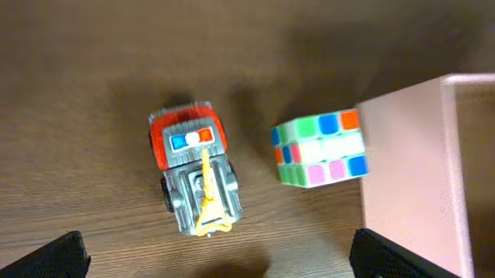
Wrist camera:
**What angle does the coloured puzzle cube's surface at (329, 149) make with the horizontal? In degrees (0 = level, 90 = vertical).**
1 degree.

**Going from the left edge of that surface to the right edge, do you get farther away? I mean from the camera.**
Yes.

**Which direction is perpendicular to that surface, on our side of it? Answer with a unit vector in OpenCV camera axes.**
[0.23, -0.10, -0.97]

